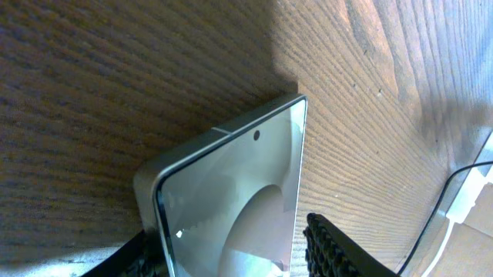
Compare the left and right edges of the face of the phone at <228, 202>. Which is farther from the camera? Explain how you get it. Normal (right, down, forward): x=0.73, y=0.25, z=-0.64
Result: right
